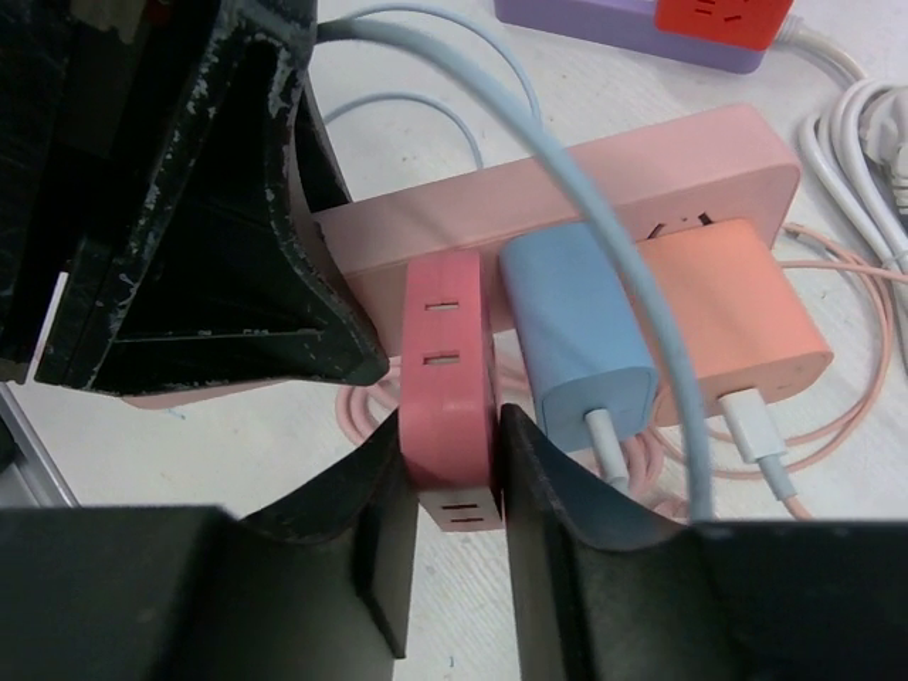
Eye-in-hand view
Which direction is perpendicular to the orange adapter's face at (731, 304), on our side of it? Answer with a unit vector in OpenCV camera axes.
x=-0.23, y=-0.49, z=-0.84
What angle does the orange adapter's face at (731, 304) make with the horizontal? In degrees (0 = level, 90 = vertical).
20°
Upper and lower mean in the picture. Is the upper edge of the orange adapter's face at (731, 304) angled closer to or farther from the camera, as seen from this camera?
Farther
